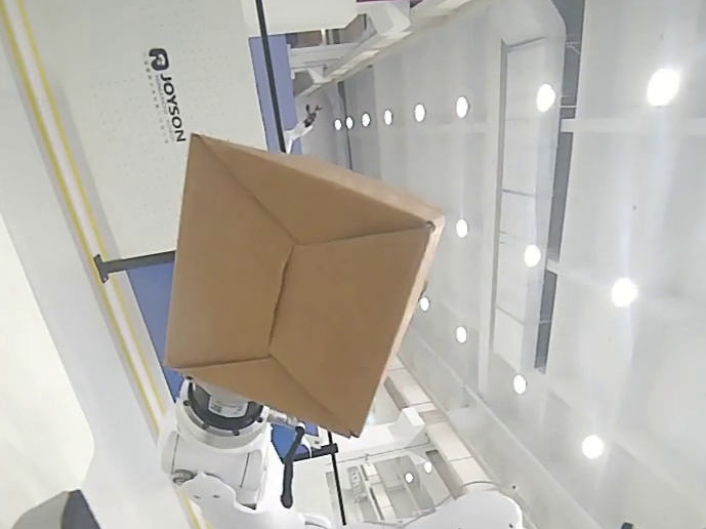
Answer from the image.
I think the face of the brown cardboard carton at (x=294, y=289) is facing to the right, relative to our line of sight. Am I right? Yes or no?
No
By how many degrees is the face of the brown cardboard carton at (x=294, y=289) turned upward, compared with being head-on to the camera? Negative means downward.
-7
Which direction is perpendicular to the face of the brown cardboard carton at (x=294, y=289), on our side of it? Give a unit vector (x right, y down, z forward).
[-0.21, 0.07, -0.97]
